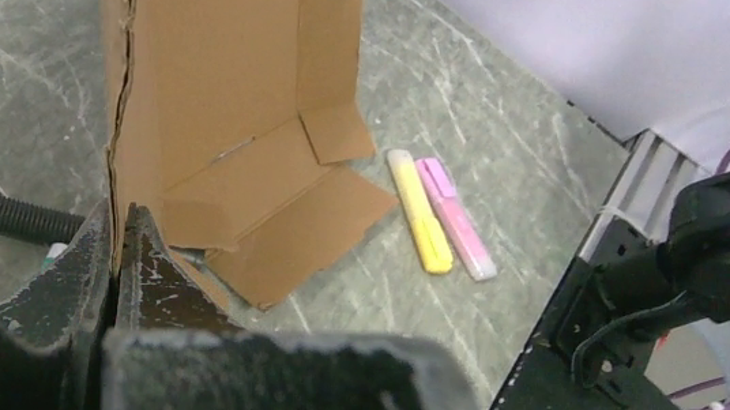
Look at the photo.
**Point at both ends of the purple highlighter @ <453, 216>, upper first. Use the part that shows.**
<424, 157> and <484, 279>

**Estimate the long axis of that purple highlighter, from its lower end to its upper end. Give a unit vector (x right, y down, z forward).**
x=-0.35, y=-0.89, z=0.27

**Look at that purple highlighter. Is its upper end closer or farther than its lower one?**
farther

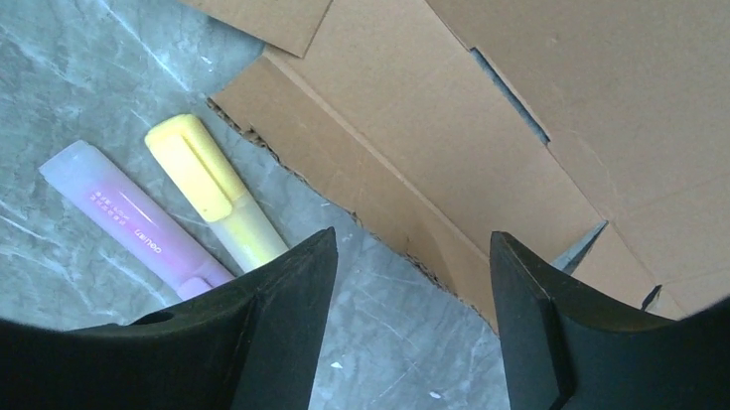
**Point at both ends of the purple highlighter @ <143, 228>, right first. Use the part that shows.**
<217, 293> and <57, 153>

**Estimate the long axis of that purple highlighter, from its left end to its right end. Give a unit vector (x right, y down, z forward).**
x=0.61, y=0.72, z=0.33

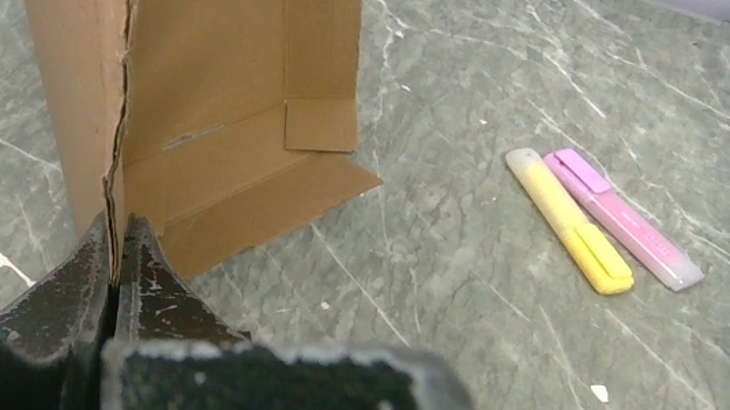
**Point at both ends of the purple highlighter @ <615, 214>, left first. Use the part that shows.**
<551, 151> and <689, 286>

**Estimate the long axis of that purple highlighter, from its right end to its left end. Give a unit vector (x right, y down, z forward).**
x=-0.52, y=-0.77, z=0.36

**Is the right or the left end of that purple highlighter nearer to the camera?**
the right end

